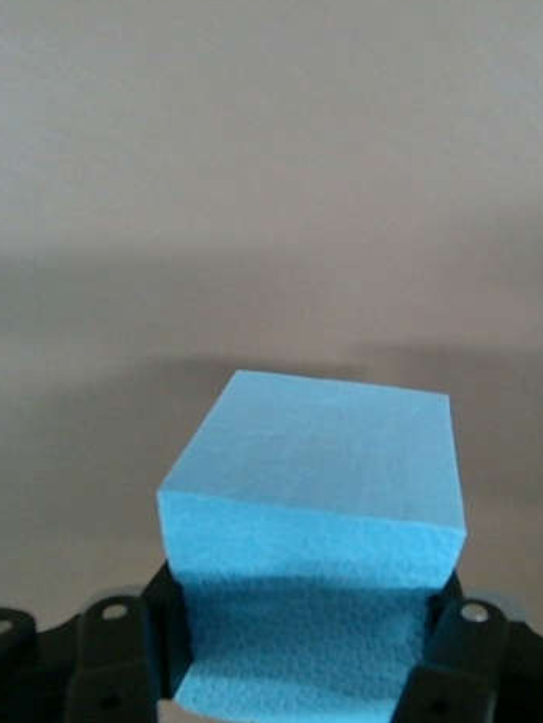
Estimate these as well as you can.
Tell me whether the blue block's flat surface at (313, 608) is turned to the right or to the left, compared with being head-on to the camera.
Left.
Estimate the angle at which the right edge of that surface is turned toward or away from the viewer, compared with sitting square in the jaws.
4° toward.
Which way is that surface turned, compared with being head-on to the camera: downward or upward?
Down.
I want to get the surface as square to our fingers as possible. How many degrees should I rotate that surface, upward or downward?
Turn it 13° up.
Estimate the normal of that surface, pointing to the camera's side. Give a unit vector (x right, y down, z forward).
(-0.19, 0.32, -0.93)
